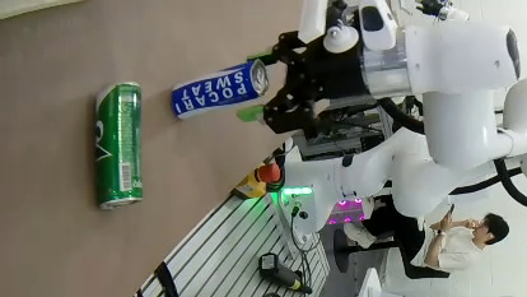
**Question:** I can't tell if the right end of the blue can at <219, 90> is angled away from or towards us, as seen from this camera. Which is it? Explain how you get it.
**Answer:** Ends: right <267, 76>; left <172, 105>
Axis, left to right (right, down, forward): [0.87, -0.16, -0.47]
Result: Towards us.

